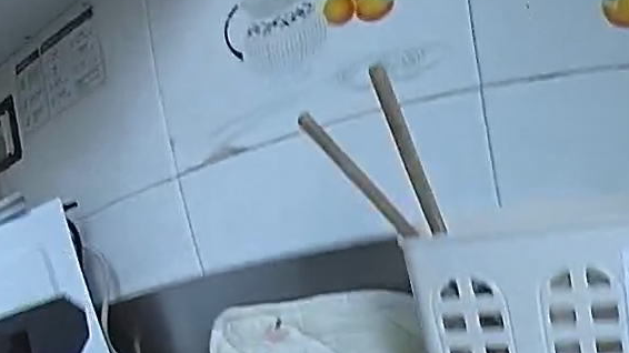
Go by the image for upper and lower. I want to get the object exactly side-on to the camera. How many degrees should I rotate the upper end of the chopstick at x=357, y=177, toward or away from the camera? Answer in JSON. {"turn": "away", "degrees": 6}
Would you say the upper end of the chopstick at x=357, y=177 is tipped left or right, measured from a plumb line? Left
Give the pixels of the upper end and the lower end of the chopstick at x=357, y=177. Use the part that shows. x=300, y=115 and x=416, y=240
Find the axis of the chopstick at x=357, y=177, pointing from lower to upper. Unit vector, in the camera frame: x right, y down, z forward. [-0.69, -0.72, -0.07]
